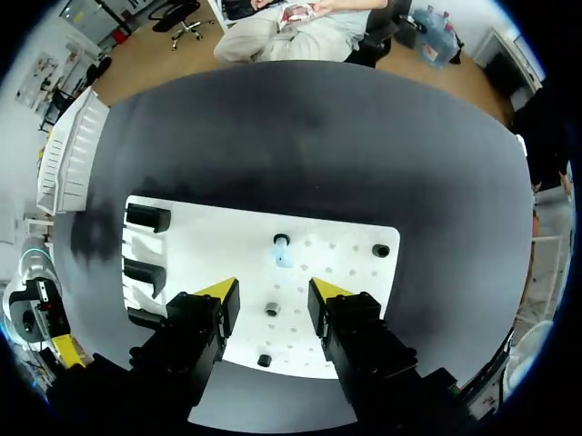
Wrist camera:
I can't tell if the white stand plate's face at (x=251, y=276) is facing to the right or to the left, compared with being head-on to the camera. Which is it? to the left
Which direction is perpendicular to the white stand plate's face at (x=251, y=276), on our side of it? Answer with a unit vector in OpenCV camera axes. x=-0.09, y=-0.06, z=-0.99
